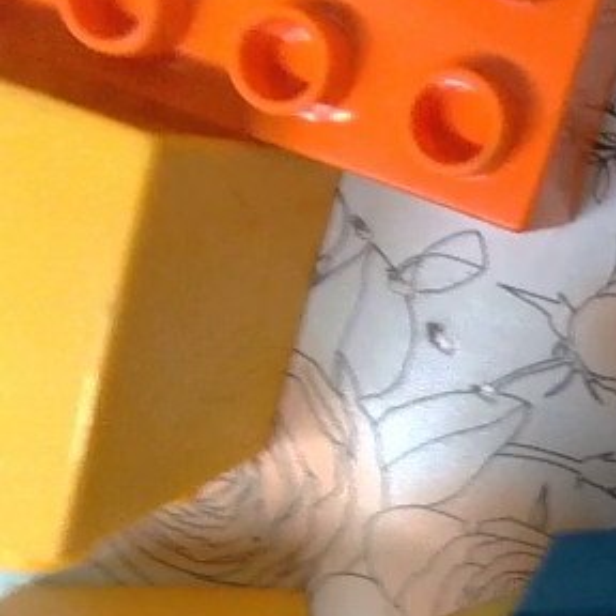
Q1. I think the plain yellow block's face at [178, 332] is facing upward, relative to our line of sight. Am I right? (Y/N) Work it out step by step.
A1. Normal (right, down, forward): x=0.84, y=0.33, z=-0.42
Result: N

